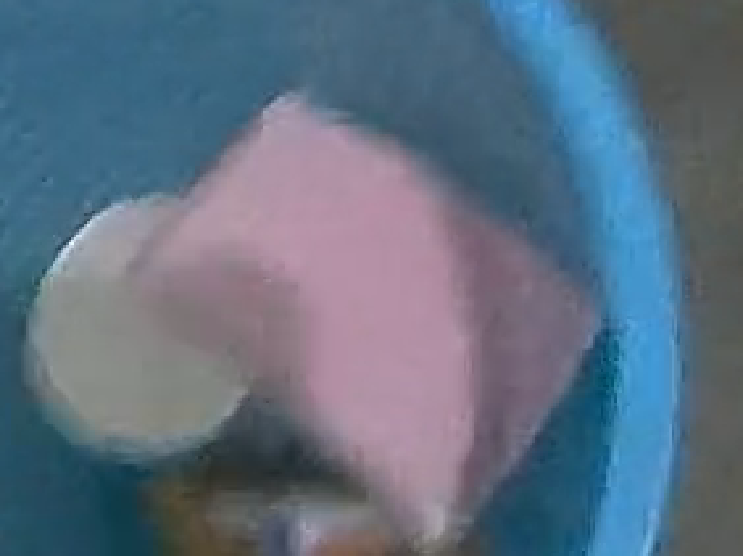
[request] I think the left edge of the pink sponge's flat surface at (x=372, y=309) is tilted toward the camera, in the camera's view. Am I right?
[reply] No.
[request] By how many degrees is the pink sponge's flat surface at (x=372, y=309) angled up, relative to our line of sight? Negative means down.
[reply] 20
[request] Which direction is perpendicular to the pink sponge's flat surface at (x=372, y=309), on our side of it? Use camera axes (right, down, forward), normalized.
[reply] (-0.16, -0.36, -0.92)
